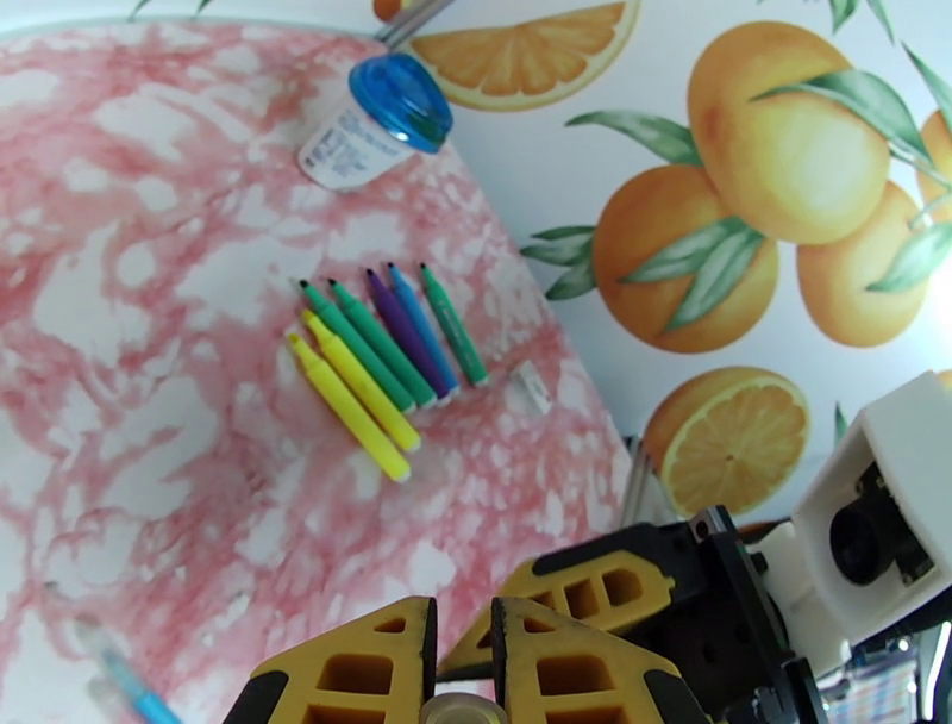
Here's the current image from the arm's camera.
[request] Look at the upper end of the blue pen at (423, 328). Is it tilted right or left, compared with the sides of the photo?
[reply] left
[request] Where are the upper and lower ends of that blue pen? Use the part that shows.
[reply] (389, 263) and (458, 393)
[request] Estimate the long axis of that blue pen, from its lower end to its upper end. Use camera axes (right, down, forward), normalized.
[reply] (-0.47, -0.88, -0.02)
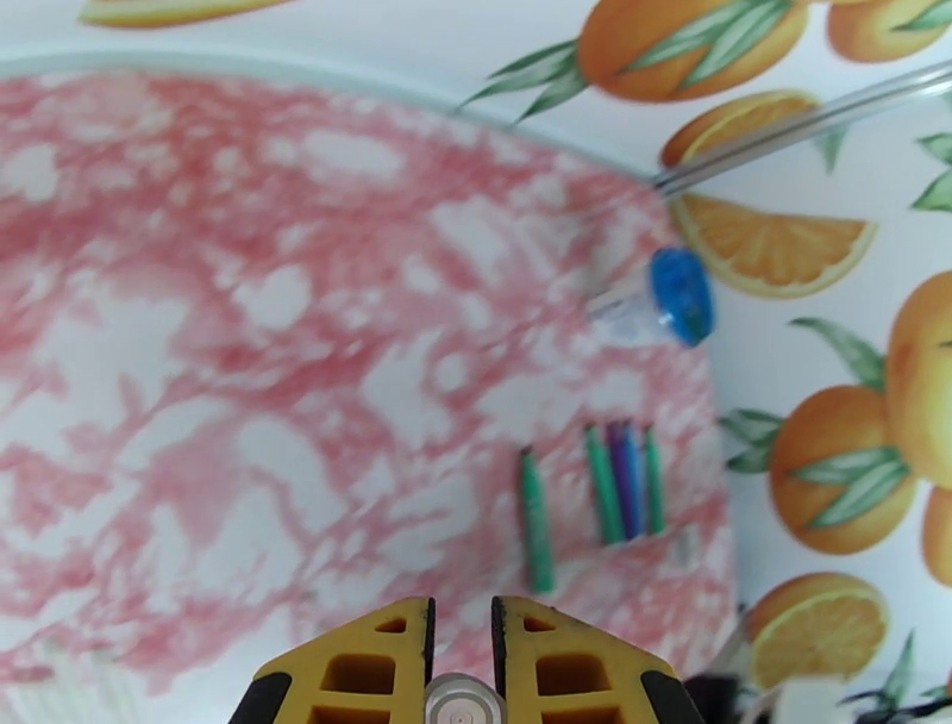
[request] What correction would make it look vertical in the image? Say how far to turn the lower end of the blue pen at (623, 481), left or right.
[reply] turn it left by 9 degrees
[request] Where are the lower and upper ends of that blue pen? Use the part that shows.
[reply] (632, 539) and (613, 423)
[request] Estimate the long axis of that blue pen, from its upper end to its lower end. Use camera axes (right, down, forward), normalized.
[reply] (0.18, 0.97, -0.18)
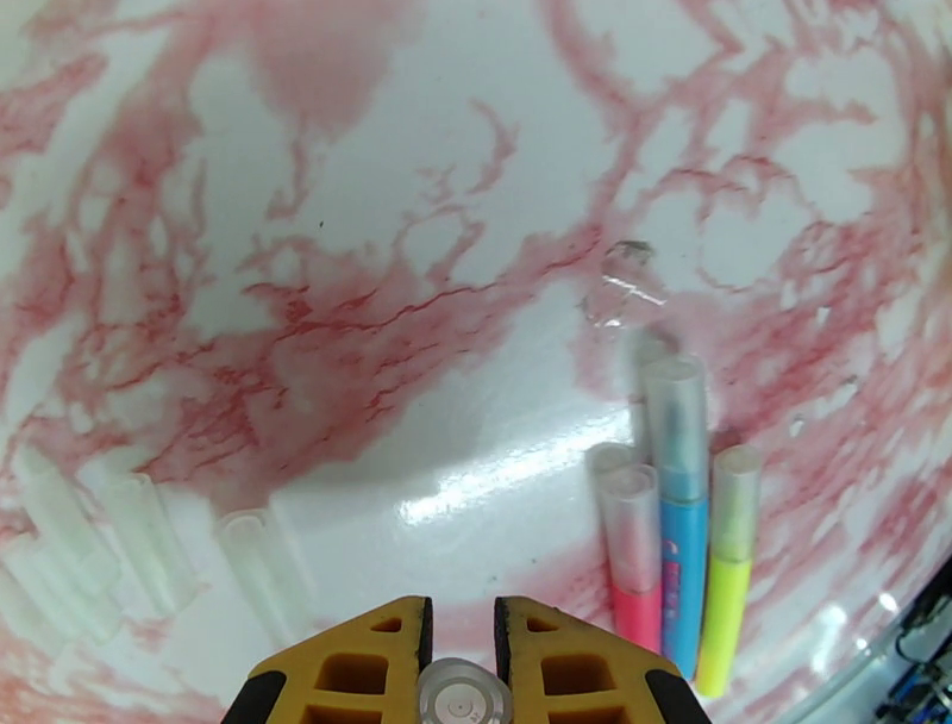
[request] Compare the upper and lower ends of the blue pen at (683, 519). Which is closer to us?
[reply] upper
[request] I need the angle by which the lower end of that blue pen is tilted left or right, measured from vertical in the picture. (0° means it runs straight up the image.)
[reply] right by 2 degrees
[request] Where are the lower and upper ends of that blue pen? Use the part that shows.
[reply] (679, 678) and (671, 355)
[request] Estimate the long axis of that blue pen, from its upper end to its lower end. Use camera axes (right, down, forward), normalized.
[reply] (0.24, 0.93, 0.27)
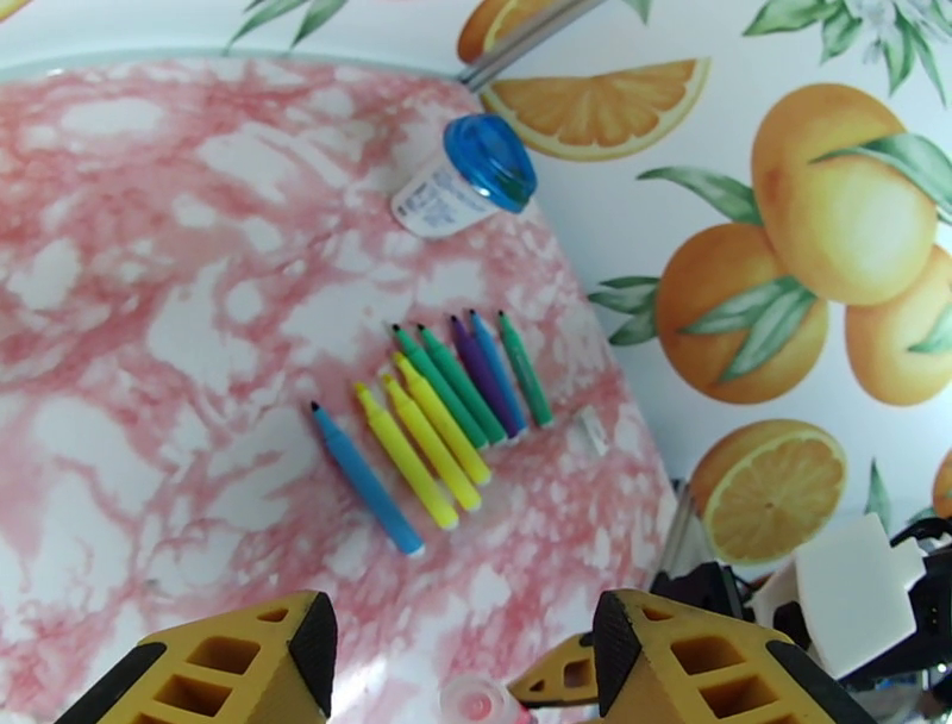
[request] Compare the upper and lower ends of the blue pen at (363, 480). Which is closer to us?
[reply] upper
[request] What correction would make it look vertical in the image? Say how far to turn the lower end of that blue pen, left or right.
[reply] turn it left by 36 degrees
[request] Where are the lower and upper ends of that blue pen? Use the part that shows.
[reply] (419, 554) and (310, 402)
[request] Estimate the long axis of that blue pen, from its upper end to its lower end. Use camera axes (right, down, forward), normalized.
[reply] (0.53, 0.84, 0.14)
